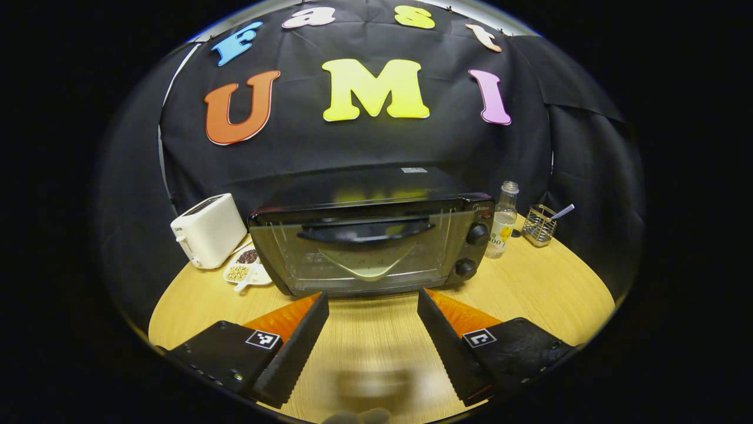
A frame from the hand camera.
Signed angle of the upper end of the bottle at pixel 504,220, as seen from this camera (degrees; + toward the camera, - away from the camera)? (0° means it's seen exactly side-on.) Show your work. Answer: Ends: upper 511,181; lower 492,258
Axis, lower to upper (right, down, forward): (0.05, -0.97, -0.25)
Result: 13
